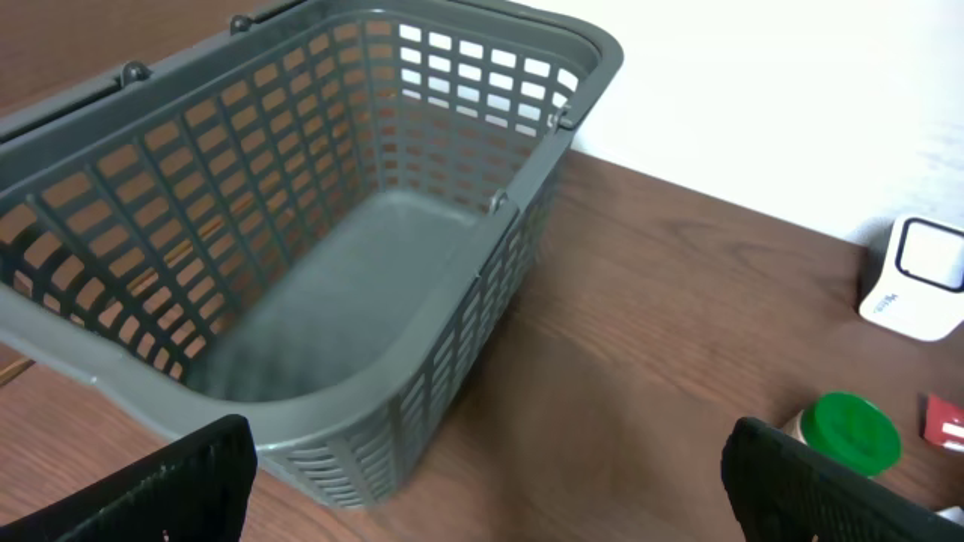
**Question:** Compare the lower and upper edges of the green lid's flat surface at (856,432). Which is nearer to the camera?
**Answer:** lower

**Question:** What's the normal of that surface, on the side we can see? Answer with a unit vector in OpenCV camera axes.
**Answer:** x=-0.01, y=-0.58, z=-0.81

